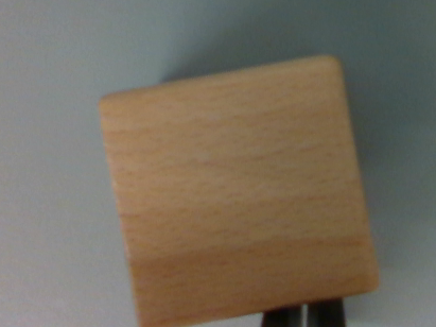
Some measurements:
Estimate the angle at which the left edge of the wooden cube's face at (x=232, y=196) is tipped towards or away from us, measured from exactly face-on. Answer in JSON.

{"direction": "away", "degrees": 6}

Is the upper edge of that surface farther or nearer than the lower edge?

nearer

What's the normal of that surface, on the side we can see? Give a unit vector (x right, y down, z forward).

(-0.13, 0.14, -0.98)

